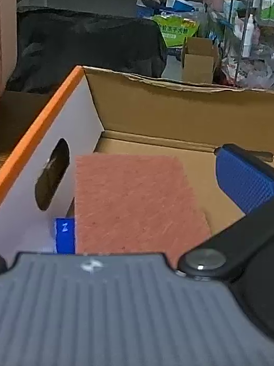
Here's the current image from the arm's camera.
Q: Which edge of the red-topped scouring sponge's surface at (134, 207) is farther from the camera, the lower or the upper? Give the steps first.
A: Normal (right, down, forward): (0.10, -0.73, -0.67)
Result: upper
